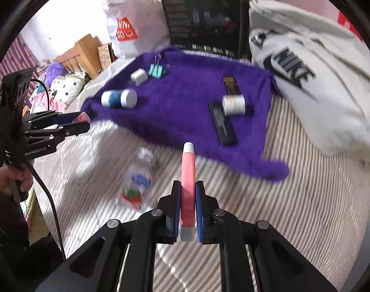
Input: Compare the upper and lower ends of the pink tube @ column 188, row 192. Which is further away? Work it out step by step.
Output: Ends: lower column 187, row 241; upper column 188, row 142
Axis, upper to lower (right, down, forward): (-0.02, 0.85, -0.52)
Result: the upper end
